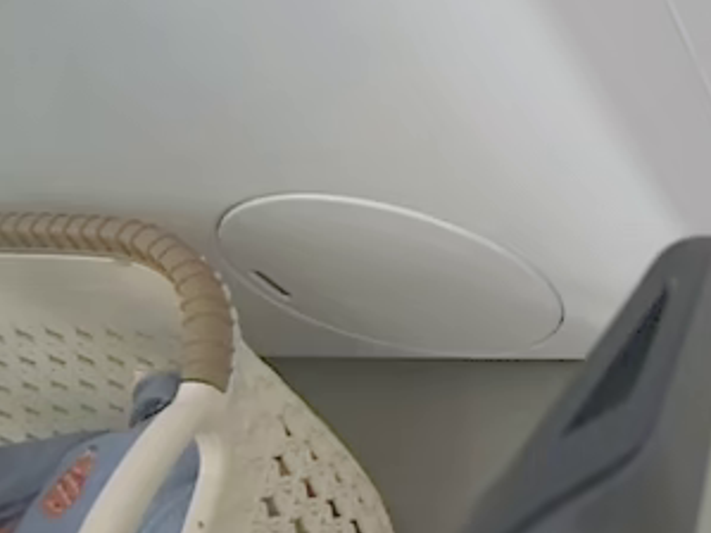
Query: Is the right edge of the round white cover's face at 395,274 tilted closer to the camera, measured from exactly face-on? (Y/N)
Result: Y
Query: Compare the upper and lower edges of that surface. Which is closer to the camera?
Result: Upper
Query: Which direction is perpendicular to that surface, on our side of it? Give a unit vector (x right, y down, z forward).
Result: x=-0.32, y=0.85, z=-0.41
